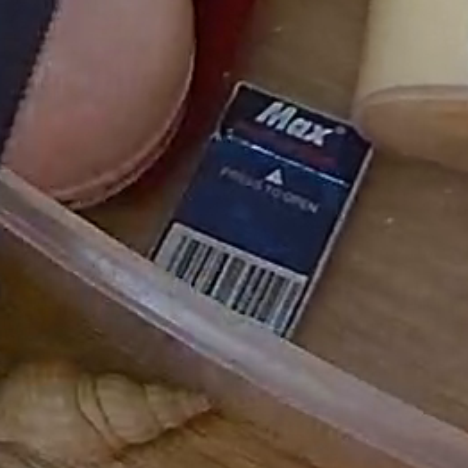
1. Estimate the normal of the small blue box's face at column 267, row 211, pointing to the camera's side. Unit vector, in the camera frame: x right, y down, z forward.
x=0.02, y=-0.26, z=-0.97
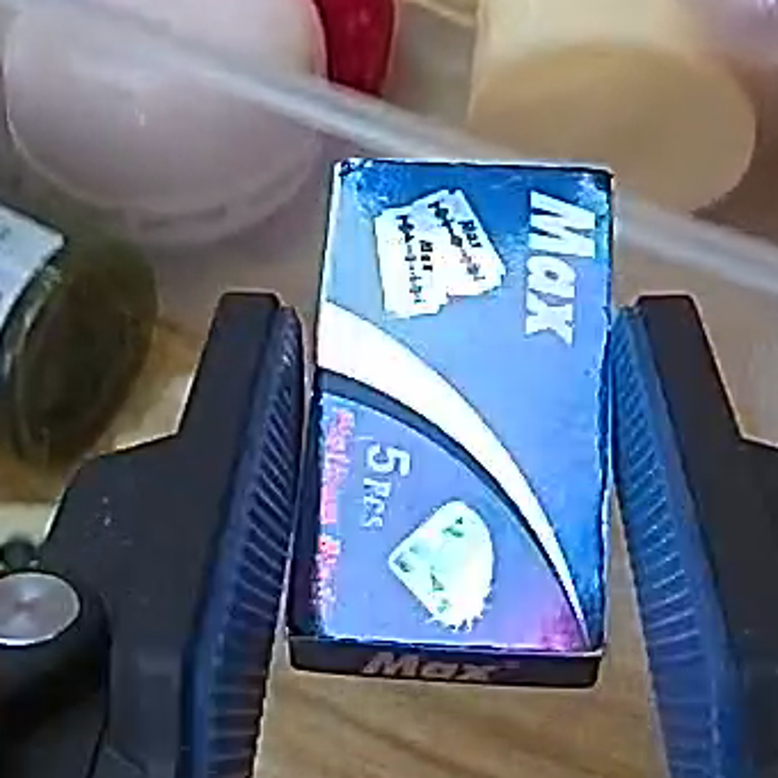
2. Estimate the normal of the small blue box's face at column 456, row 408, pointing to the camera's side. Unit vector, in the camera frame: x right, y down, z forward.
x=-0.03, y=-0.38, z=-0.92
